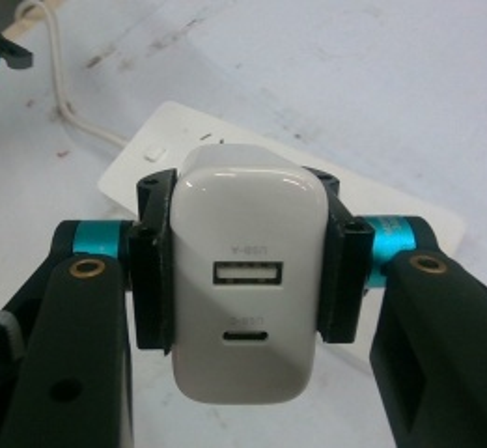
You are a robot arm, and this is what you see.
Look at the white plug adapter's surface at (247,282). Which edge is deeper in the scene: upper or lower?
lower
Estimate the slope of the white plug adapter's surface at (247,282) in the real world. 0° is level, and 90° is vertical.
47°
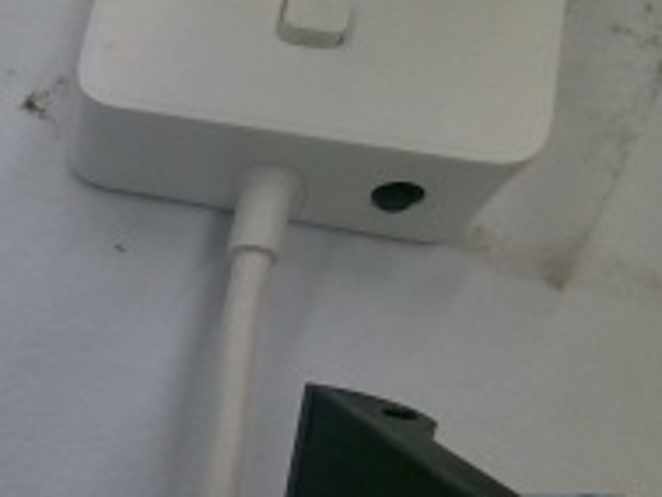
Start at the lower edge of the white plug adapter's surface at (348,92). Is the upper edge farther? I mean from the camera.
yes
